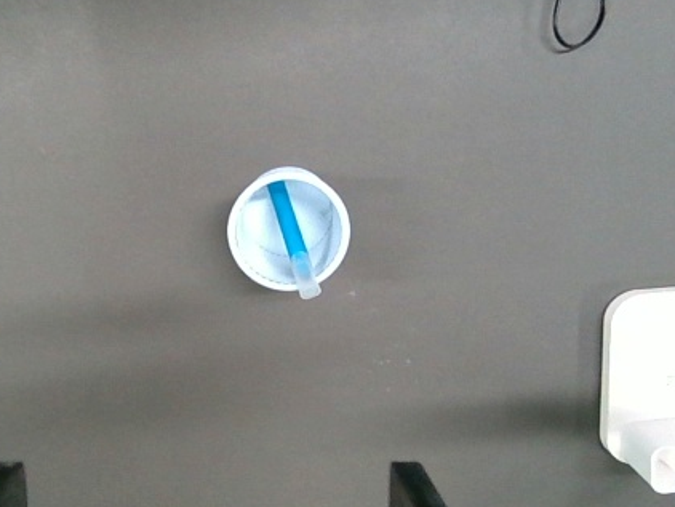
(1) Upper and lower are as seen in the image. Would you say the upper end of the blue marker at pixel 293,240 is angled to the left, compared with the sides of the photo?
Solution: Yes.
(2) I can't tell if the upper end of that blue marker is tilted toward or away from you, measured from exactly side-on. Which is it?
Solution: Away from me.
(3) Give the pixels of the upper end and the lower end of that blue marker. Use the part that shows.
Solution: 275,181 and 311,298
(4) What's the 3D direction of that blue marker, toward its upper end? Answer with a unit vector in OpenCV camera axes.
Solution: (-0.27, -0.76, 0.59)
